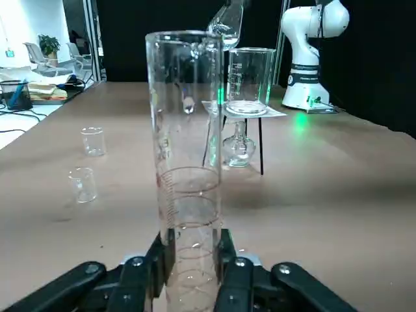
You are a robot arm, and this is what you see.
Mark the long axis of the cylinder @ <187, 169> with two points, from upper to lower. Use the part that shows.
<179, 31> and <196, 311>

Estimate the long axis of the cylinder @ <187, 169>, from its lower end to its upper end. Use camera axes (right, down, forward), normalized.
(-0.03, -0.97, -0.26)

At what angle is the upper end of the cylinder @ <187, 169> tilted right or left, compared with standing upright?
Left by 4°

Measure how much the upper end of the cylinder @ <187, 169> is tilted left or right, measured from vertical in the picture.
Left by 3°

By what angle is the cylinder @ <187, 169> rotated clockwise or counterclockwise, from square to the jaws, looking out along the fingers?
Counterclockwise by 1°

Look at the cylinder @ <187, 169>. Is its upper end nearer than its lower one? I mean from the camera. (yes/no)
Yes

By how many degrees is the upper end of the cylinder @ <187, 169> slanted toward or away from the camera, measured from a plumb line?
Away from the camera by 10°

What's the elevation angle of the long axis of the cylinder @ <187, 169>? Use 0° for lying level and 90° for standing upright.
80°

